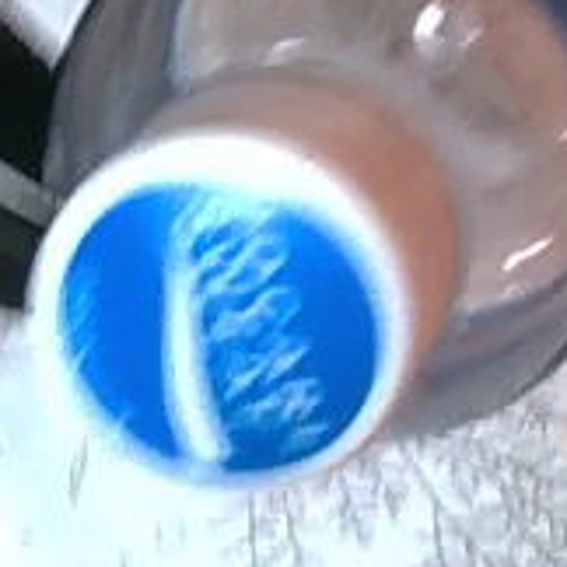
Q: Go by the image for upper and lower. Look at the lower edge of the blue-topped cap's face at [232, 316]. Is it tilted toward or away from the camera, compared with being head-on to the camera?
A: Away
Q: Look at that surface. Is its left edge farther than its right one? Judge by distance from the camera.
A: Yes
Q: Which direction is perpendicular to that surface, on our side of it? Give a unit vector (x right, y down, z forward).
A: (-0.17, 0.32, -0.93)
